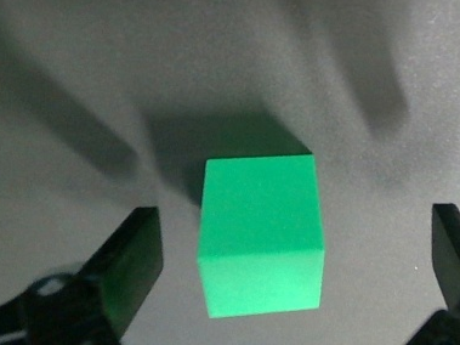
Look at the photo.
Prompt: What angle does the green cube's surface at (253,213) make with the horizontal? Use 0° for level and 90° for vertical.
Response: 87°.

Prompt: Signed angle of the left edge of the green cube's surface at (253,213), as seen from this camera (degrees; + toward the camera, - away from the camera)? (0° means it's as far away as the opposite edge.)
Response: -3

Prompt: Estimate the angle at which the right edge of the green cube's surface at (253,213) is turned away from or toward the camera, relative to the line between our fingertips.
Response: 5° away.

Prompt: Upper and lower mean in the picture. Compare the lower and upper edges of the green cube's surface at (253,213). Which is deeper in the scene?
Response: Upper.

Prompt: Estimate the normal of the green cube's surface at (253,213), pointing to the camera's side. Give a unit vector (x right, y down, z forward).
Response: [-0.07, -0.59, -0.80]

